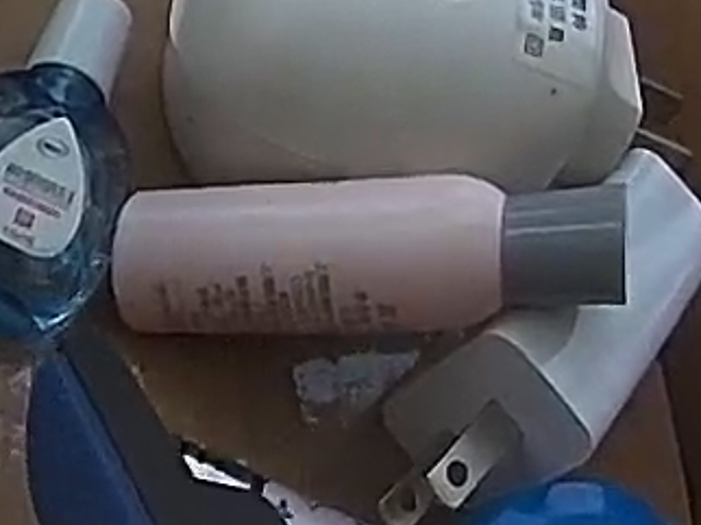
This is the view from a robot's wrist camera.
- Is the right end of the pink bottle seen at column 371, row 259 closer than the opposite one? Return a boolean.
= true
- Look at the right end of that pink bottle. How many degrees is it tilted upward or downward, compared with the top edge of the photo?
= 3° up
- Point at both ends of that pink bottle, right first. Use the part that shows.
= column 628, row 243 and column 112, row 268
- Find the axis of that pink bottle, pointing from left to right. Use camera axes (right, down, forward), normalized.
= (0.98, -0.03, -0.21)
